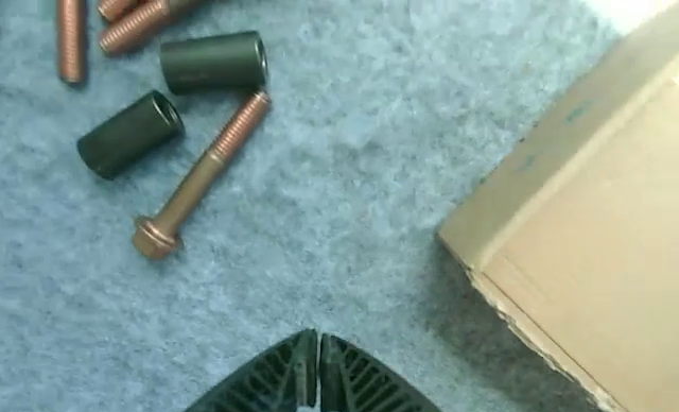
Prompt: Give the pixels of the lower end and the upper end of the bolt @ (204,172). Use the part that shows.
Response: (141,253) and (266,93)

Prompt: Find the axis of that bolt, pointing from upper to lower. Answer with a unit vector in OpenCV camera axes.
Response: (-0.64, 0.77, 0.05)

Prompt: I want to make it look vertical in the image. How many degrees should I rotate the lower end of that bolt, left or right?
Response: turn it right by 38 degrees

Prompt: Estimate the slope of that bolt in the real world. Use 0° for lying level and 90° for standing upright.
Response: 4 degrees

